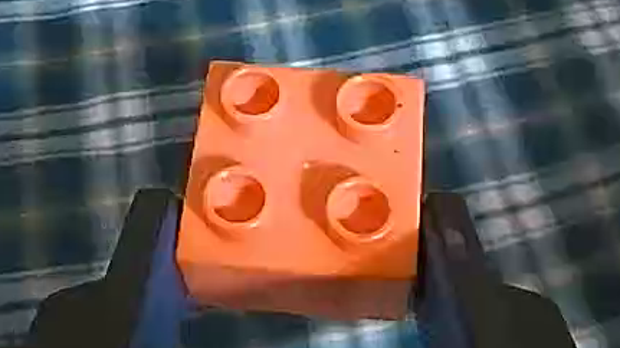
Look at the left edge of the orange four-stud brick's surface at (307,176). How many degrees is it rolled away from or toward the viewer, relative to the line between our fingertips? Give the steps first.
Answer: Normal (right, down, forward): x=0.02, y=-0.43, z=-0.90
Line between the fingertips: x=1.00, y=0.00, z=0.03
Result: Away from the viewer by 1 deg.
